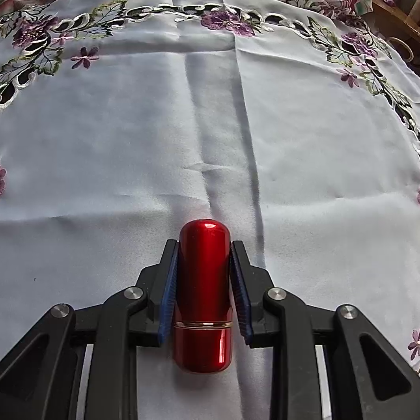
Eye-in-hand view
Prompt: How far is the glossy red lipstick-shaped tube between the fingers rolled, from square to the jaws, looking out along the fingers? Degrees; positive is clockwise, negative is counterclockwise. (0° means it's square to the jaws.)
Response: -1

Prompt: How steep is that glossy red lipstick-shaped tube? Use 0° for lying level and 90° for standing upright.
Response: 0°

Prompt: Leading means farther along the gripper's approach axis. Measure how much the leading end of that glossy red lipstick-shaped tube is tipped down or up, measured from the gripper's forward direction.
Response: 51° up

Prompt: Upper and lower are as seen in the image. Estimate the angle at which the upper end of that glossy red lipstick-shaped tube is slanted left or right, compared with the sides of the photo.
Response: 0°

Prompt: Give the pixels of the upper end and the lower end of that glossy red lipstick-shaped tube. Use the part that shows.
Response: (201, 219) and (202, 372)

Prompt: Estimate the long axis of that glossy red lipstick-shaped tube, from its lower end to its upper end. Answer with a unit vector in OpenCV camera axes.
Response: (-0.02, -0.95, 0.31)

